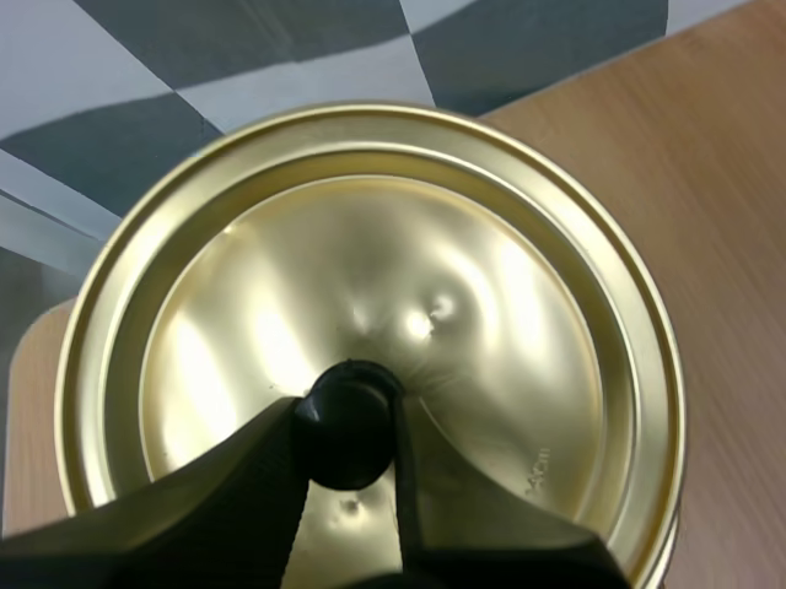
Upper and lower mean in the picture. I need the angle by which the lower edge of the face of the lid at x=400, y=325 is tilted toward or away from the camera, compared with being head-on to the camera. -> 2 degrees toward
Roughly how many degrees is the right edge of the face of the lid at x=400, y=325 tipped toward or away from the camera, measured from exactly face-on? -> 5 degrees toward
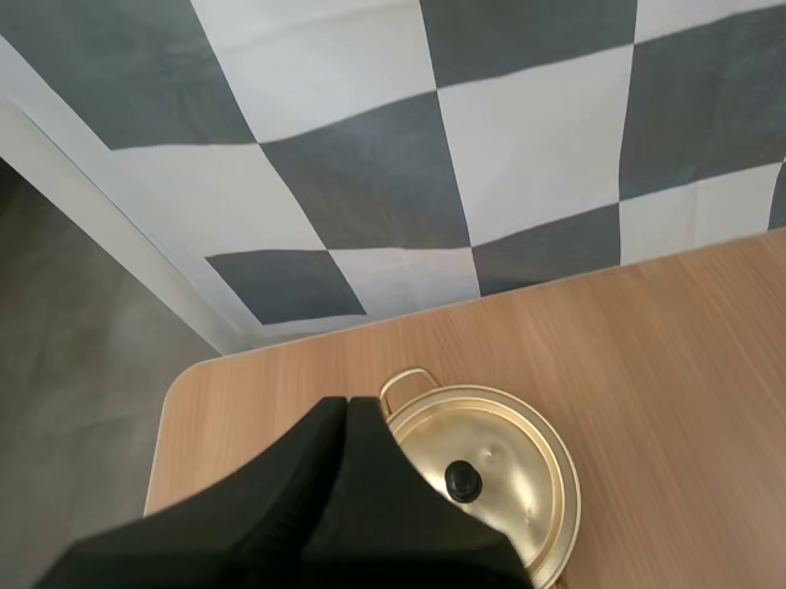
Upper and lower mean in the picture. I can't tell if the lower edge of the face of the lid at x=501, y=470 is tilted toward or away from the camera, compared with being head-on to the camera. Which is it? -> Toward
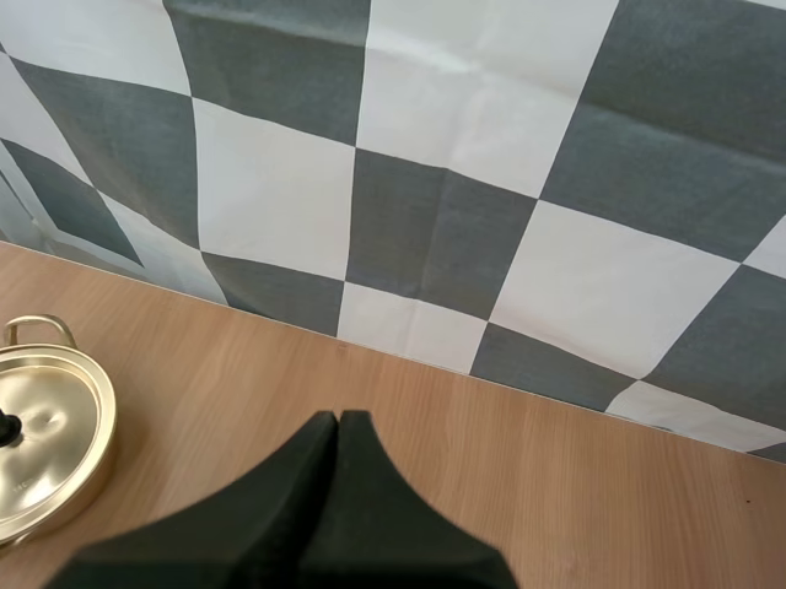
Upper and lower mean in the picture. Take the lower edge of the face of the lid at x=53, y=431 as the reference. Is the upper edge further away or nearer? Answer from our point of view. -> Further away
